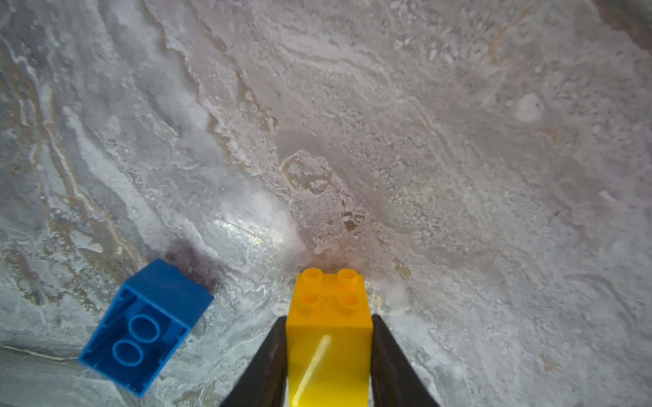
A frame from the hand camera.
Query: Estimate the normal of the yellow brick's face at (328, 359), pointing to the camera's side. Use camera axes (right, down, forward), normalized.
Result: x=0.01, y=0.17, z=-0.99
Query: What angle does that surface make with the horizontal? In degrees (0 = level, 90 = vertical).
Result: 7°
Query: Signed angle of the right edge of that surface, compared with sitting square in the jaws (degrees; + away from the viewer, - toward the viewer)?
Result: 0
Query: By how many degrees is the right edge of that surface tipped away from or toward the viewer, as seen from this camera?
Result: 1° away
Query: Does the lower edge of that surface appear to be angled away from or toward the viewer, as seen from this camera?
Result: away
